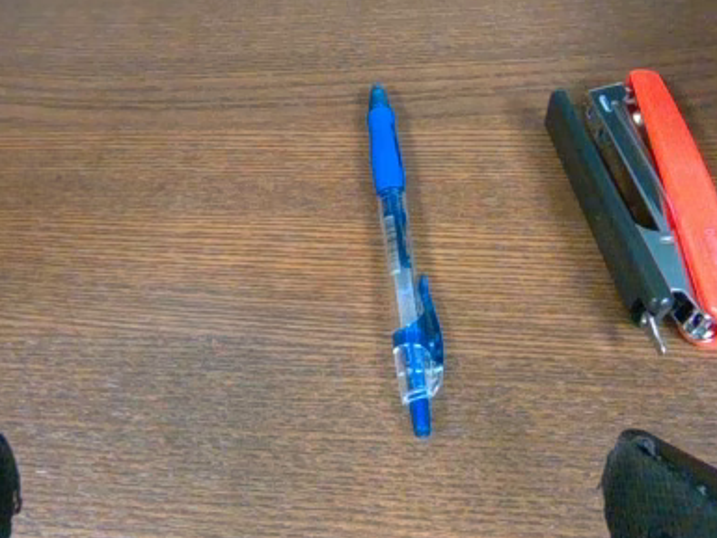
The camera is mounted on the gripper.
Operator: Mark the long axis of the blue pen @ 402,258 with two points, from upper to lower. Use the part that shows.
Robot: 373,85 and 432,435
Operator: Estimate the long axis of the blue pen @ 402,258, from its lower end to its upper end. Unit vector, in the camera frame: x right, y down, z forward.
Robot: x=-0.11, y=-0.89, z=0.45
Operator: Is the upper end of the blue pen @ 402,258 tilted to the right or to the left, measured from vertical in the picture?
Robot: Left.
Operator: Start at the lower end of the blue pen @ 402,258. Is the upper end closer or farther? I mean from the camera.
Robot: Farther.
